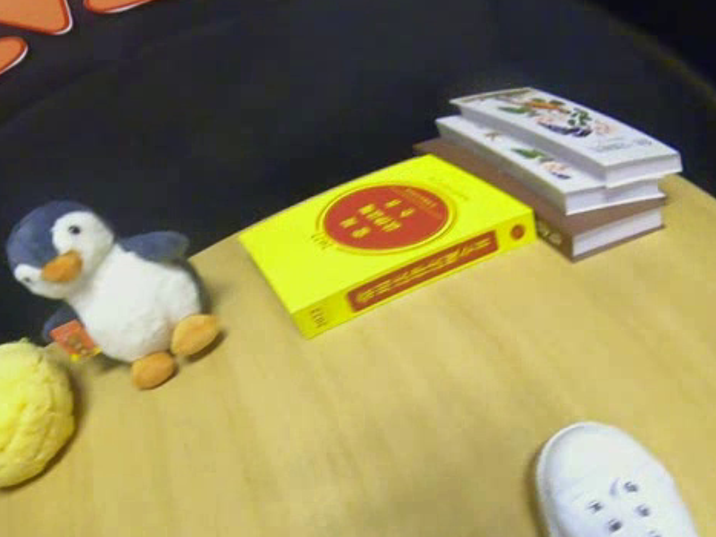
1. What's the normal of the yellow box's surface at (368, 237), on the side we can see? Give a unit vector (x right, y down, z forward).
x=-0.27, y=-0.73, z=-0.63
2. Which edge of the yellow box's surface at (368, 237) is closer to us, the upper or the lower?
the lower edge
